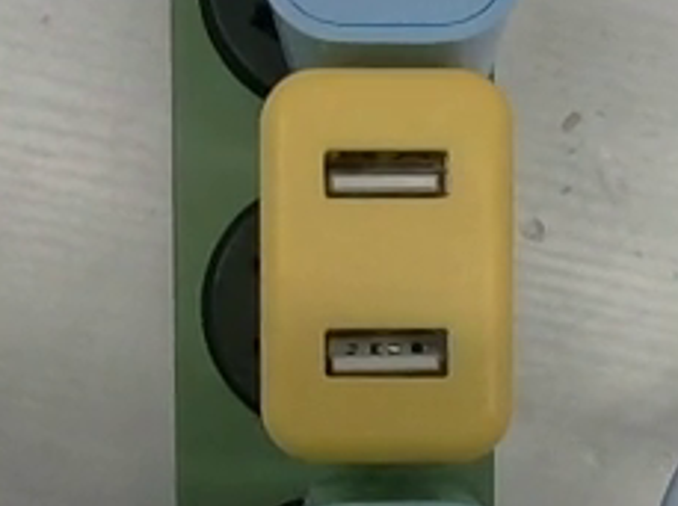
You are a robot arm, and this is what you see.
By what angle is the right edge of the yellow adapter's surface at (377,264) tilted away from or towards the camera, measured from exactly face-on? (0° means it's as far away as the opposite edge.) 2° towards
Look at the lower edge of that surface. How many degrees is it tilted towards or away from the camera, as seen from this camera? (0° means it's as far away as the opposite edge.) 9° towards
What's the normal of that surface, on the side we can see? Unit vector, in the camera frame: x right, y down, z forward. x=-0.07, y=-0.17, z=-0.98
